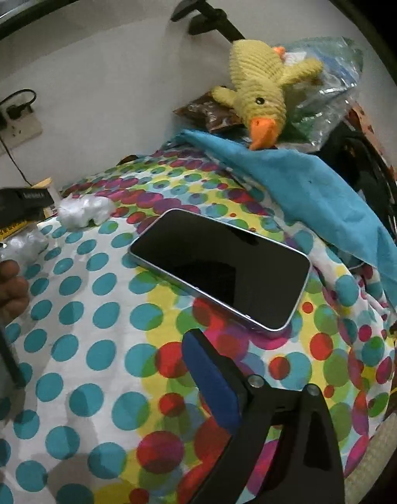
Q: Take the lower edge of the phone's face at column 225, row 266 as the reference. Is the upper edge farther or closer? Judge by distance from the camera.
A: Farther
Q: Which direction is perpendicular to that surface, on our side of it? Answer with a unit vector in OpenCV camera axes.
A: (-0.11, -0.71, -0.70)
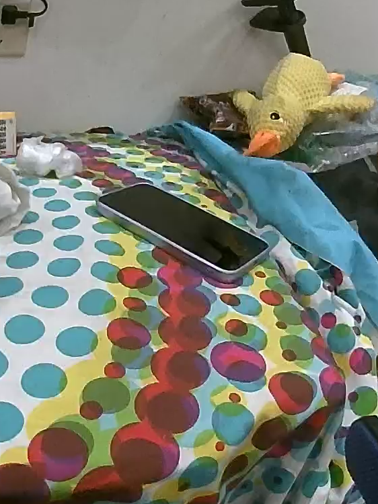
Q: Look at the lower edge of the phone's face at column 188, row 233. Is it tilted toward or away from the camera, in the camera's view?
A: Toward the camera
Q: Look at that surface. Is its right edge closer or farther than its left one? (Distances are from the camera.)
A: Farther
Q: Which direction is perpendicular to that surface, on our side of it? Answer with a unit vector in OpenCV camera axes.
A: (0.18, -0.84, -0.51)
